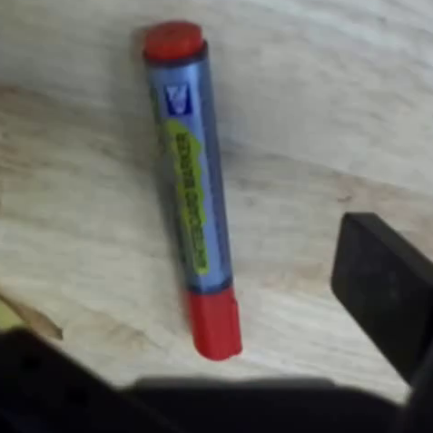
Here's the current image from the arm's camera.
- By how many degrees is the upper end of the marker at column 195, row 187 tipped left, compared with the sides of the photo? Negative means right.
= 8
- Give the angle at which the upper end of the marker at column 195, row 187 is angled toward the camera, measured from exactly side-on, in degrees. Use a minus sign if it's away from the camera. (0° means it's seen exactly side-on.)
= 36
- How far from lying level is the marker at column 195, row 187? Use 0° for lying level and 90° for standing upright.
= 0°
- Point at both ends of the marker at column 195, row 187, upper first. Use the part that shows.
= column 170, row 21 and column 220, row 359
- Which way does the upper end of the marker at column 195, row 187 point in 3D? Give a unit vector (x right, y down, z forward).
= x=-0.09, y=-0.80, z=-0.59
